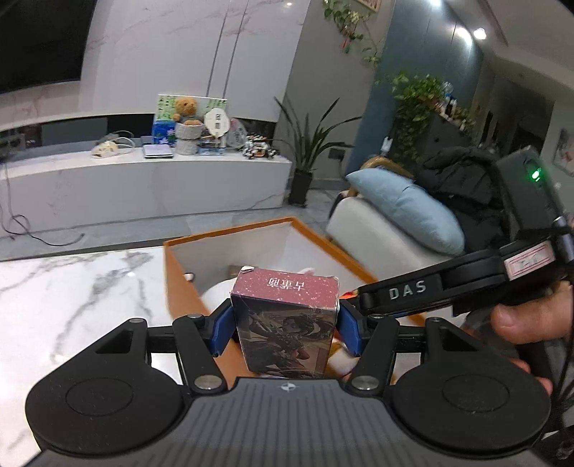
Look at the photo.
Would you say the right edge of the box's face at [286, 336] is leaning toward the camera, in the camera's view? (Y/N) Y
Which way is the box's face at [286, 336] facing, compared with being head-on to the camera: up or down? down
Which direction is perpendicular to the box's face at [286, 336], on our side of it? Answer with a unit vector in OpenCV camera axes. (-0.19, 0.39, -0.90)
